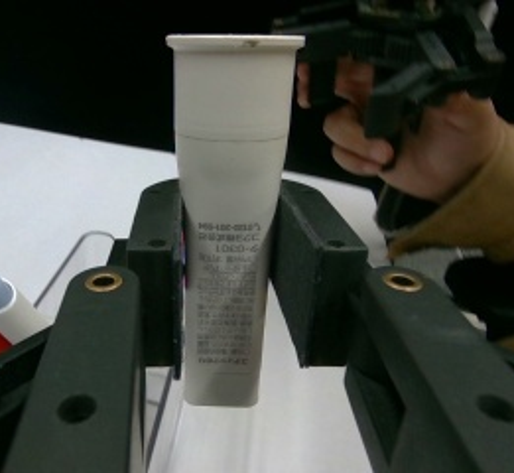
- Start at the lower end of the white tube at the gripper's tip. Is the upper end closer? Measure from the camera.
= yes
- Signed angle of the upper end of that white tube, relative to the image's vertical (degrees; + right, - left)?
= 2
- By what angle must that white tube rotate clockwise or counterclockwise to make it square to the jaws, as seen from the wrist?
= 0°
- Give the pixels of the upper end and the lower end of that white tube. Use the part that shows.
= (236, 35) and (221, 406)
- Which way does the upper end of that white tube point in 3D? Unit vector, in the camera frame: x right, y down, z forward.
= (0.07, -0.87, -0.49)
